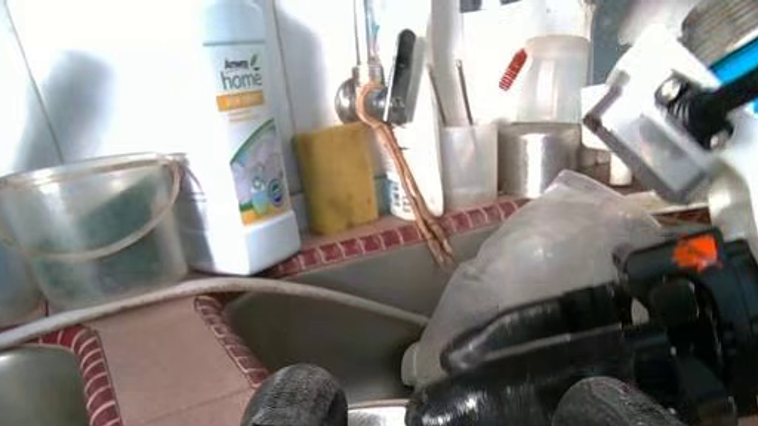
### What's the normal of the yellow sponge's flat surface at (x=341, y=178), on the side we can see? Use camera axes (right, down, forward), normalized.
x=0.46, y=0.08, z=-0.88

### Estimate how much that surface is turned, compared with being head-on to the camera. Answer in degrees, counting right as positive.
24

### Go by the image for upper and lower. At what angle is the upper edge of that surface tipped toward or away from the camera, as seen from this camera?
Toward the camera by 2°.

